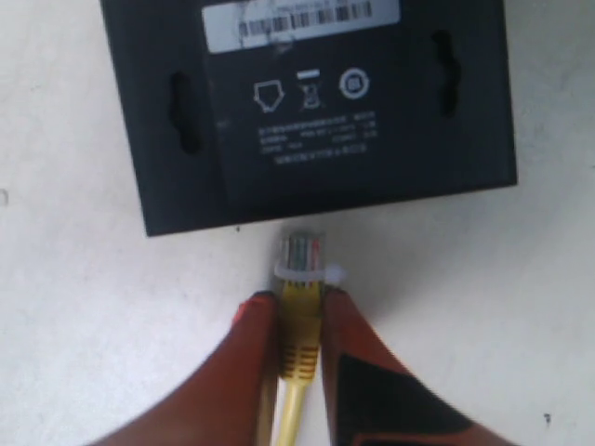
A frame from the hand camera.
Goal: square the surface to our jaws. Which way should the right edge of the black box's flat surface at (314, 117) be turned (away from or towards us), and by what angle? Turn it 2 deg away from us.
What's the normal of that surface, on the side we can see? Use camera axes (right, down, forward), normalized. x=-0.03, y=0.19, z=-0.98
